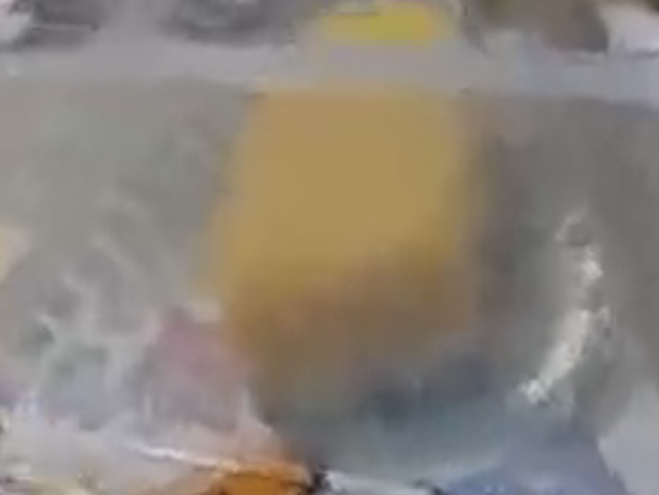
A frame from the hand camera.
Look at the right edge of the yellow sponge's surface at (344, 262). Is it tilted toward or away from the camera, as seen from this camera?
toward the camera
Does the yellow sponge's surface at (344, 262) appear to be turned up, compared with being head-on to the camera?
no
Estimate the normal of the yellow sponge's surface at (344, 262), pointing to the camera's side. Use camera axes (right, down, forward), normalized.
x=-0.47, y=0.70, z=-0.53
